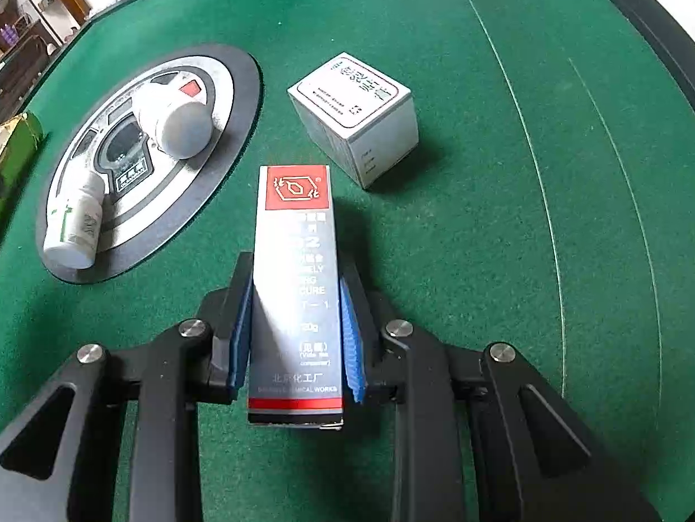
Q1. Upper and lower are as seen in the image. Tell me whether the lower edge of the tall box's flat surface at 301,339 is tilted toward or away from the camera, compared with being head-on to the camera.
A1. toward

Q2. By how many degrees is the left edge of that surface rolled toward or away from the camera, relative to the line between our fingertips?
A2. 4° away

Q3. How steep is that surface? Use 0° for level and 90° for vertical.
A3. 16°

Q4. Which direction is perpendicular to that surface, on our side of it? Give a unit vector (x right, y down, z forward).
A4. [0.07, -0.43, -0.90]

